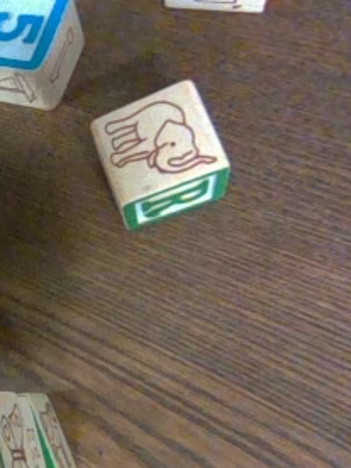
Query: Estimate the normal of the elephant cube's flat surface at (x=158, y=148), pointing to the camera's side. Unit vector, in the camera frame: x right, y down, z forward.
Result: (0.01, -0.28, -0.96)
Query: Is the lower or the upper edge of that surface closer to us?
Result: Lower.
